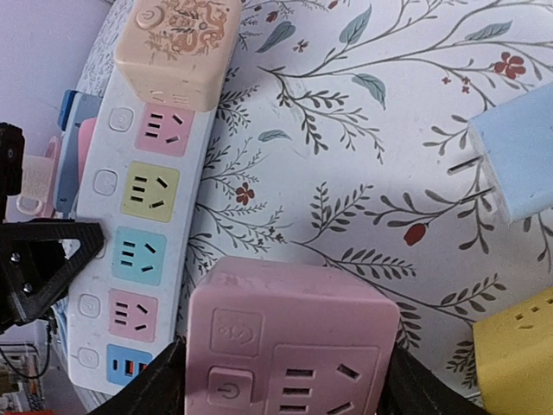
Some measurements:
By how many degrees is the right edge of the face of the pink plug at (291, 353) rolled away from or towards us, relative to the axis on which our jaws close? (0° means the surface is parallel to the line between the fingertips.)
away by 4 degrees
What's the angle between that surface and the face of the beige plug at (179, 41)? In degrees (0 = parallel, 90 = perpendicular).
12 degrees
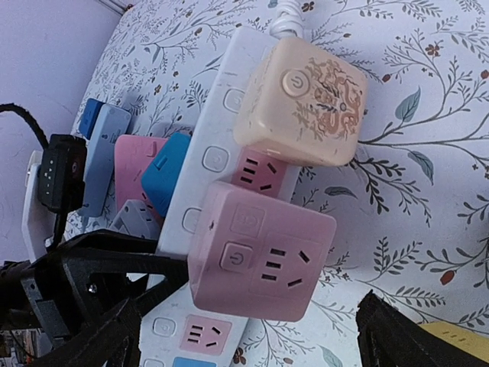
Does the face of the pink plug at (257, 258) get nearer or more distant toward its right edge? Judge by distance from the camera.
more distant
